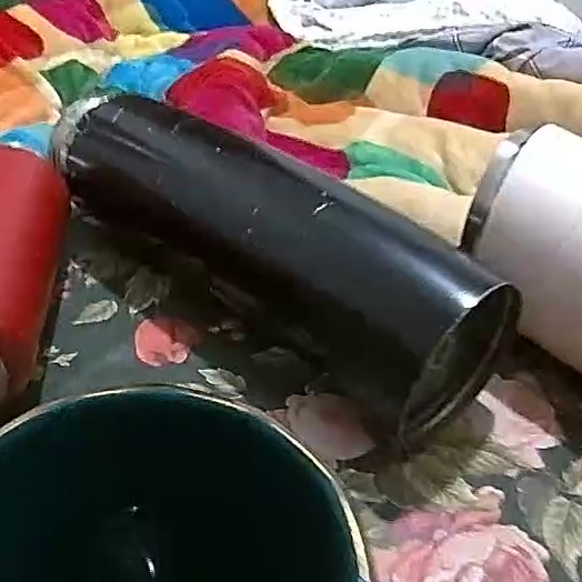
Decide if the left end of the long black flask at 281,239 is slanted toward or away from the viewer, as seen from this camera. Away from the viewer
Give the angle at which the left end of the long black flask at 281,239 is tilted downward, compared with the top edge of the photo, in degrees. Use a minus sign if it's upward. -33
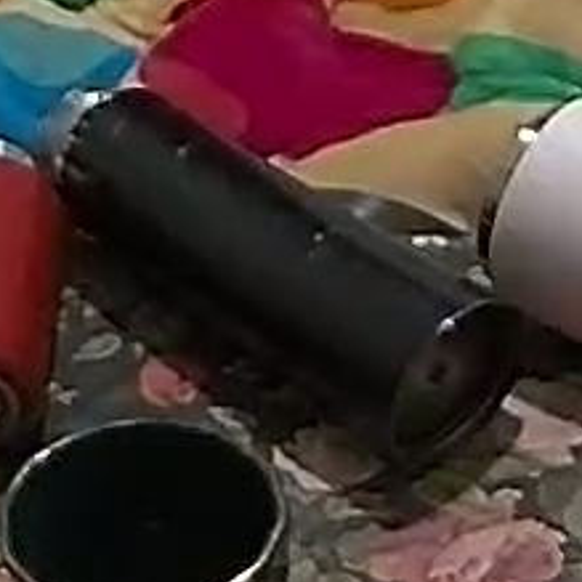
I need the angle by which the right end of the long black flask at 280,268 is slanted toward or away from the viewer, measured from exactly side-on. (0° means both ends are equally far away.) 38 degrees toward the viewer
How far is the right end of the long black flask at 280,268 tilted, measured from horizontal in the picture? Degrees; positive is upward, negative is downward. -36
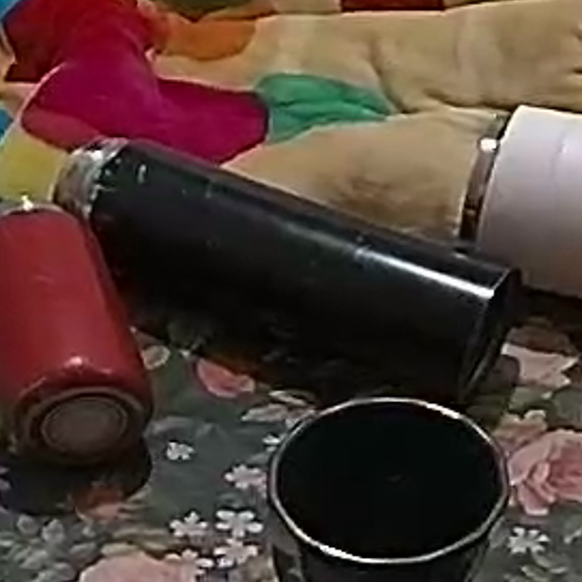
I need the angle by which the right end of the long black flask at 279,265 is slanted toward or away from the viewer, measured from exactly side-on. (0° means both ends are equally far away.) 23 degrees toward the viewer
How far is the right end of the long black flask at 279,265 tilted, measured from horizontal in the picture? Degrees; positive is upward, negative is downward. -21
